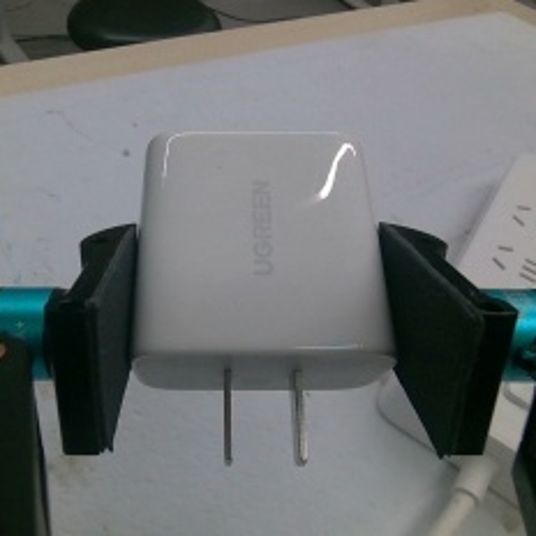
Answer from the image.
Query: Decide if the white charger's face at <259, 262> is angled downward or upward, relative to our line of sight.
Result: Up.
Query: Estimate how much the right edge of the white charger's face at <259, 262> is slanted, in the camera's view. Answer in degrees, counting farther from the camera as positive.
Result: 6
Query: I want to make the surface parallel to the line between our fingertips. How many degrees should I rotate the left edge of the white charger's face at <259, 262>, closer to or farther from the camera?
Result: 0°.
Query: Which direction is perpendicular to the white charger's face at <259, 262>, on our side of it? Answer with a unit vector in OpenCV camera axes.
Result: x=0.10, y=-0.48, z=-0.87
